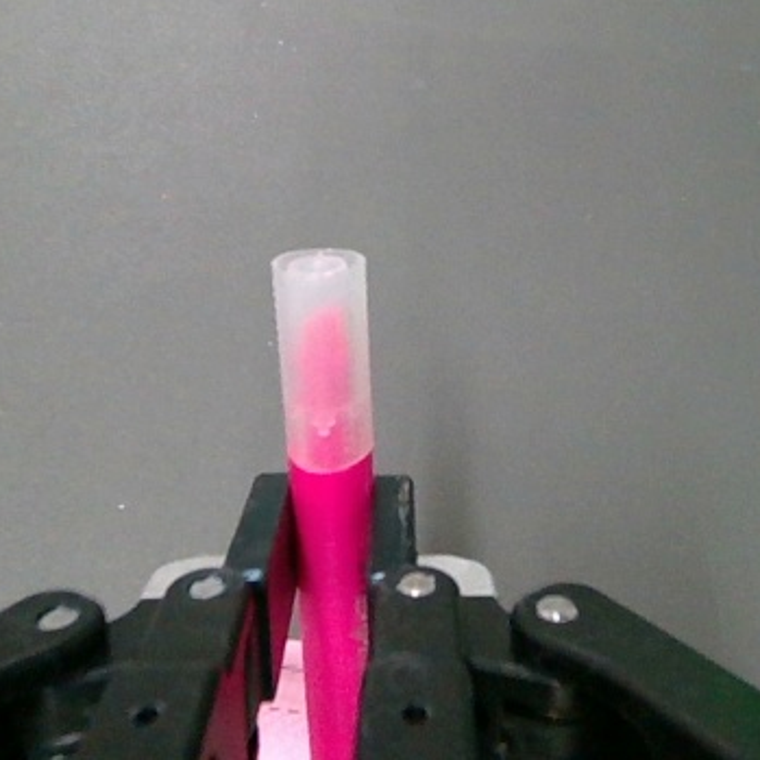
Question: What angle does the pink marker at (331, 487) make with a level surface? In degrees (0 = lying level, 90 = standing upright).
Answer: 40 degrees.

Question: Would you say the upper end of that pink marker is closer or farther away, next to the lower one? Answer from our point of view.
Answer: Closer.

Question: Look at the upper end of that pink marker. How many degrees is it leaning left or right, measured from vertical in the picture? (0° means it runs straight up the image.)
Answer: Left by 1 degree.

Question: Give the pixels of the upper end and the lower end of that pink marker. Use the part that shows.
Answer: (327, 250) and (336, 759)

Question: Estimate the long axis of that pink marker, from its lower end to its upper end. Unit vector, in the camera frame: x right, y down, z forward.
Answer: [-0.01, -0.96, -0.28]

